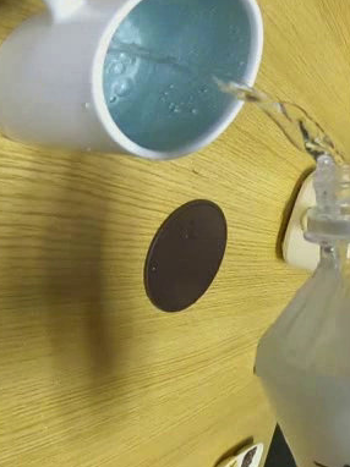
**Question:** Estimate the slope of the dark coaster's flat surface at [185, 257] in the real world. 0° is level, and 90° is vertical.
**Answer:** 1°.

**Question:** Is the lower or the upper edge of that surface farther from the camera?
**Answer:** The lower edge.

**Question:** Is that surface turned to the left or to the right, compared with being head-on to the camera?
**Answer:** To the right.

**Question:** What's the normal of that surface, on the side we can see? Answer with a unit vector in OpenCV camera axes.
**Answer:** [0.73, 0.18, -0.66]

